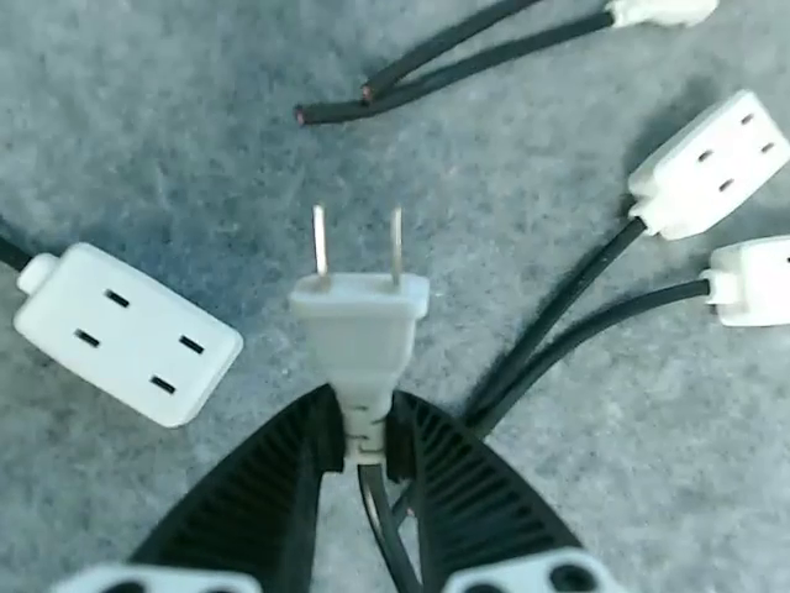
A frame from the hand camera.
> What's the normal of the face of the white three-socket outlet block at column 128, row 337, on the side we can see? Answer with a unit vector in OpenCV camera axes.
[0.16, -0.14, -0.98]
